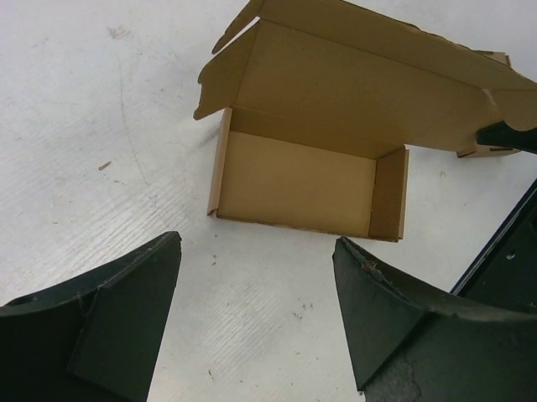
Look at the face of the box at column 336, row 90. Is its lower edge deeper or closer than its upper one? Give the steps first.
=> Normal (right, down, forward): [-0.09, 0.97, -0.22]
Result: deeper
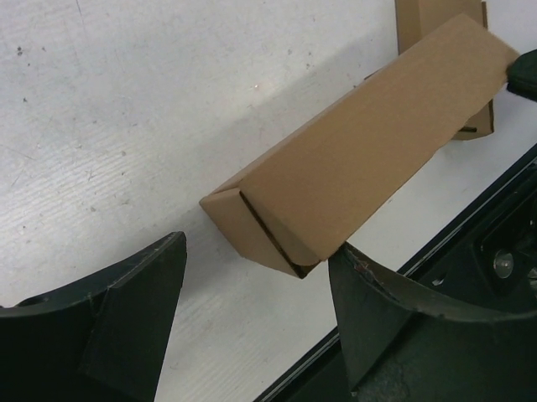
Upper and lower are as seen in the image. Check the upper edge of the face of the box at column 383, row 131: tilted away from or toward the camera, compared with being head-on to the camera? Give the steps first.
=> Normal (right, down, forward): [0.11, -0.44, -0.89]
Result: away from the camera
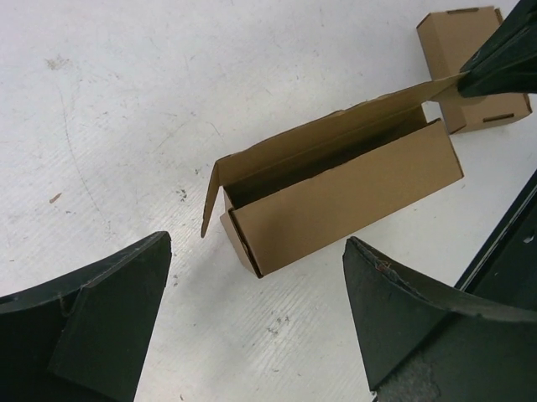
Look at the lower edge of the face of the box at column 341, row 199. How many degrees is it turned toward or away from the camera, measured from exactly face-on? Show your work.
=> Normal (right, down, forward): [0.20, -0.02, -0.98]
Result: 1 degree toward the camera
